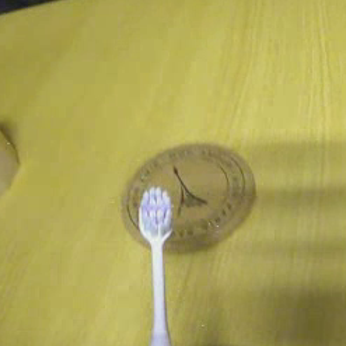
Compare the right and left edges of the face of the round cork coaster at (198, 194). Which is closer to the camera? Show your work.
Normal (right, down, forward): [-0.30, -0.59, -0.75]
Result: Right.
